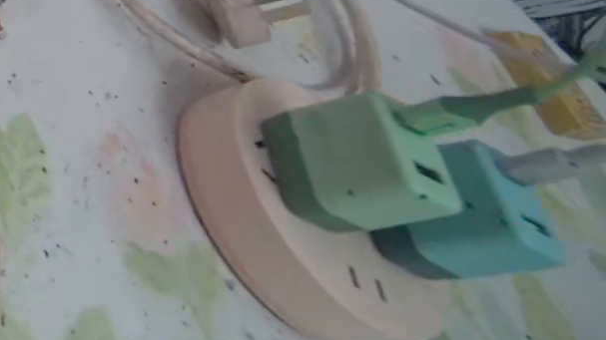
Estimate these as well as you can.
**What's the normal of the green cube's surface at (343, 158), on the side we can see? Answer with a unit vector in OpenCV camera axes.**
x=-0.57, y=-0.25, z=-0.78

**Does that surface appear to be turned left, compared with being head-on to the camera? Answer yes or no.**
yes

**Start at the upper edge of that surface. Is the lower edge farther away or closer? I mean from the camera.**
closer

